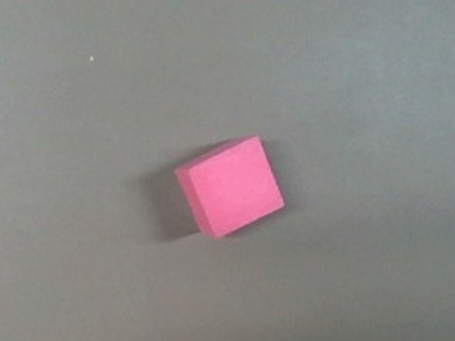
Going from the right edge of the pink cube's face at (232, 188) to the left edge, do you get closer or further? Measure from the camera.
Closer.
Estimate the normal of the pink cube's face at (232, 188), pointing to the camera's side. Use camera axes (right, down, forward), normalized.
(0.20, 0.02, -0.98)
